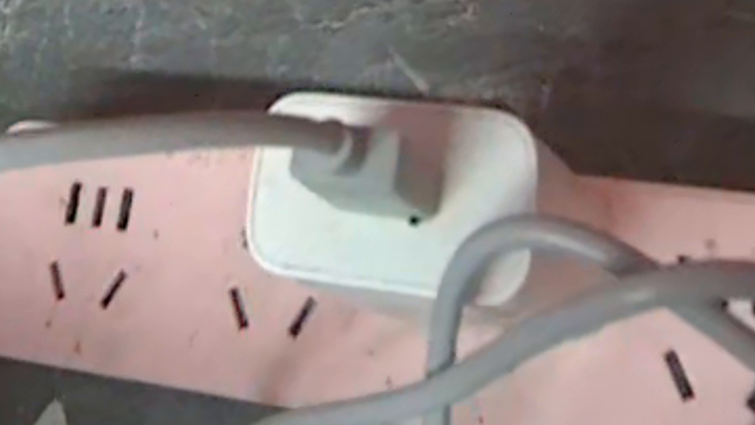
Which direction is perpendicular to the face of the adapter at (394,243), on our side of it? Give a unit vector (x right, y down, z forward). [-0.31, -0.14, -0.94]
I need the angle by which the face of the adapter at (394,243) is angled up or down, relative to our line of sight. 7 deg up
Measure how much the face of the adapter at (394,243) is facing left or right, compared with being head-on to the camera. 18 deg left
